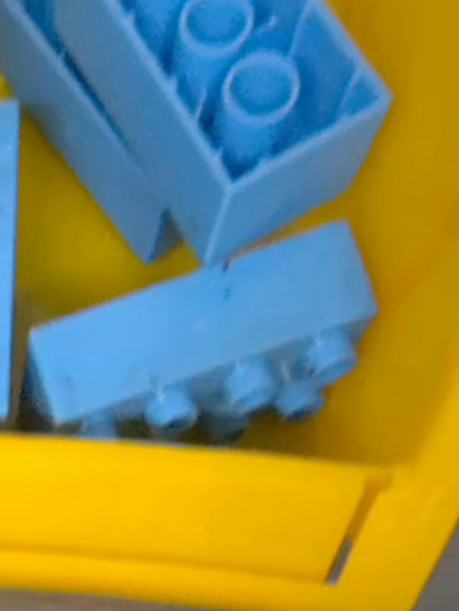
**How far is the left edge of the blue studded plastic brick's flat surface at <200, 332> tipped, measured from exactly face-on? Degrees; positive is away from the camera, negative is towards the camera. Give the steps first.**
Normal (right, down, forward): x=0.24, y=-0.46, z=-0.85
Result: -14

